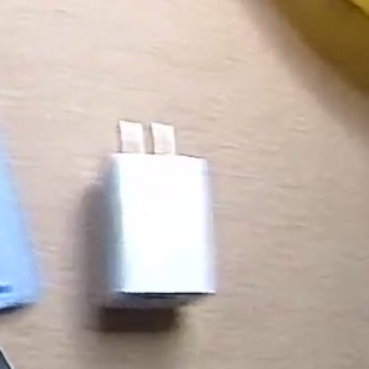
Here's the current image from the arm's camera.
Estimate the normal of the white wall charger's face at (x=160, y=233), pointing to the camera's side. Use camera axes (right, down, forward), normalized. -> x=0.39, y=-0.38, z=-0.84
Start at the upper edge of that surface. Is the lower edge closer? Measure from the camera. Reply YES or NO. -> YES
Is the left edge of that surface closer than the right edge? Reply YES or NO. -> YES
